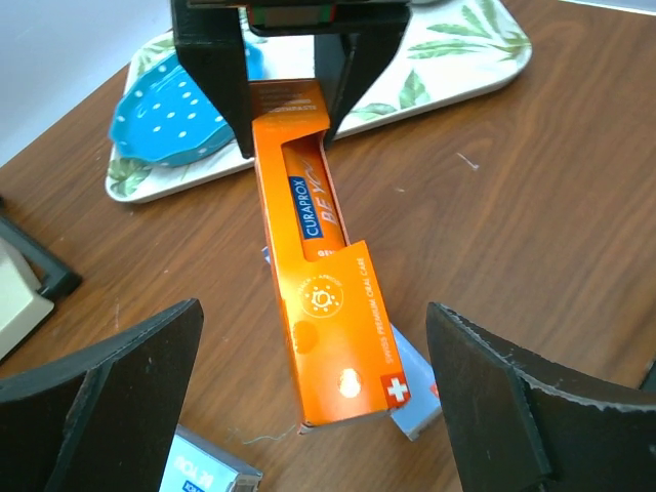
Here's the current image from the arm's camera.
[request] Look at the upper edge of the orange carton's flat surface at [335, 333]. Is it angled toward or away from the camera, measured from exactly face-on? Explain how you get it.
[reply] Normal (right, down, forward): [0.03, -0.46, -0.89]
Result: away from the camera
